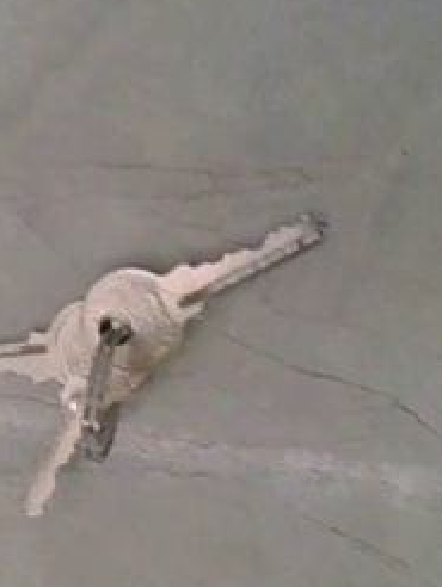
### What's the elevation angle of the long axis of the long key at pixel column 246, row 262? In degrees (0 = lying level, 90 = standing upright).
1°

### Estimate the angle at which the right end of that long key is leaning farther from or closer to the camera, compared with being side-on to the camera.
closer to the camera by 13°

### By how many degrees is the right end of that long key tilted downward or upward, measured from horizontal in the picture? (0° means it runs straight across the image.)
upward by 24°

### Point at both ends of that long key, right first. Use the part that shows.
column 326, row 226 and column 168, row 297

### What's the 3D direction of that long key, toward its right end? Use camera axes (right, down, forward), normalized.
(0.88, -0.39, -0.26)

